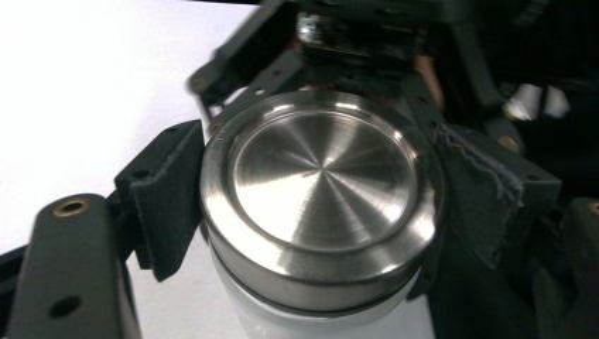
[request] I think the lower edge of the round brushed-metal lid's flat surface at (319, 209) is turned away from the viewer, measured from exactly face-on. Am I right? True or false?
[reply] false
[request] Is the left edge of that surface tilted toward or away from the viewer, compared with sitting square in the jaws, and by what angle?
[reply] toward the viewer by 1 degree
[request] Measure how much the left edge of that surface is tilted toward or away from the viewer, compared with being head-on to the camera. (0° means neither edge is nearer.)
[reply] toward the viewer by 5 degrees
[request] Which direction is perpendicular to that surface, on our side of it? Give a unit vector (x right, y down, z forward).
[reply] [0.01, -0.56, -0.83]
